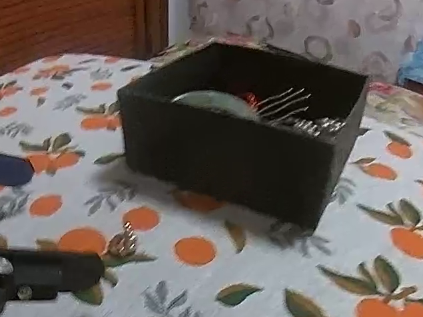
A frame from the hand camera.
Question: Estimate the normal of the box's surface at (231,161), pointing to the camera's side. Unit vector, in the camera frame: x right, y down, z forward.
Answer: [-0.46, 0.46, -0.76]

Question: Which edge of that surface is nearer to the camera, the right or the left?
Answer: Right.

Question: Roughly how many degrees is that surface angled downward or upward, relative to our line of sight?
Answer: Down by 31°.

